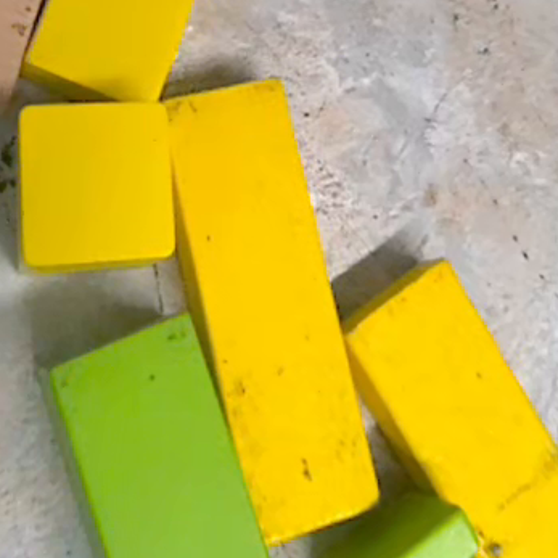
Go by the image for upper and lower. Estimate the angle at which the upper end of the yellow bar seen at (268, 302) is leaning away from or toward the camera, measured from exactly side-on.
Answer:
Toward by 1 degree.
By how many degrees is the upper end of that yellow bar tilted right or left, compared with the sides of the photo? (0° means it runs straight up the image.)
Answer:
Left by 12 degrees.
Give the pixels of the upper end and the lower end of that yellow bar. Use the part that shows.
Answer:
(223, 87) and (316, 534)
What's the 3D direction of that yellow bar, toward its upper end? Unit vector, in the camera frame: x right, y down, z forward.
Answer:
[-0.22, -0.97, 0.00]
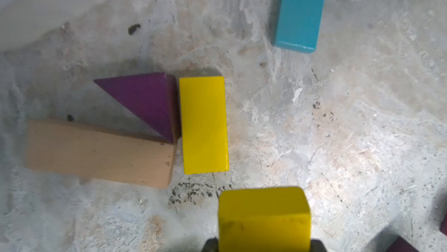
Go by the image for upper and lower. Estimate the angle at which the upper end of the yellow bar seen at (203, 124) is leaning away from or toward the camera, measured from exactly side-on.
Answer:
Toward by 7 degrees.
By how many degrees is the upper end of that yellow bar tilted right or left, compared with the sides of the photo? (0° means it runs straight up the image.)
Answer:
Left by 4 degrees.
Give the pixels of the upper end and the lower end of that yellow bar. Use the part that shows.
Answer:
(200, 77) and (207, 173)
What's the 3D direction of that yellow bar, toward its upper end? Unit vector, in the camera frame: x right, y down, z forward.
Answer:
[-0.07, -0.99, -0.13]
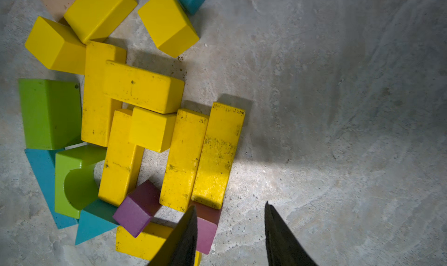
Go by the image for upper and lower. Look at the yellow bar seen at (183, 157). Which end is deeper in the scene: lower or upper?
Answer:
Lower.
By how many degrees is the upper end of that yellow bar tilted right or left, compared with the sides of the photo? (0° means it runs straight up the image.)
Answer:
Right by 13 degrees.
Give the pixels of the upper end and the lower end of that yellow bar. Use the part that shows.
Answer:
(194, 111) and (171, 210)
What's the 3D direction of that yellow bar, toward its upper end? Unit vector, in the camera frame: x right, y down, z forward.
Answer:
[0.27, -0.94, -0.21]
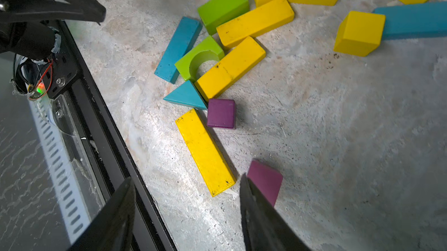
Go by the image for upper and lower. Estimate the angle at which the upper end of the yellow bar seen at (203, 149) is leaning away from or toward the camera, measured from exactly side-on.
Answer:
Away by 4 degrees.
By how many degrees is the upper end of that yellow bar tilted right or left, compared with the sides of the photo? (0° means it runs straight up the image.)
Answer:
Left by 28 degrees.
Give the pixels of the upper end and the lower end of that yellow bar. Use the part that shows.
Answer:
(184, 113) and (225, 190)
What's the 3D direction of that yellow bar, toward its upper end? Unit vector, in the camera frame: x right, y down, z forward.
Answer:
[-0.53, -0.84, 0.11]
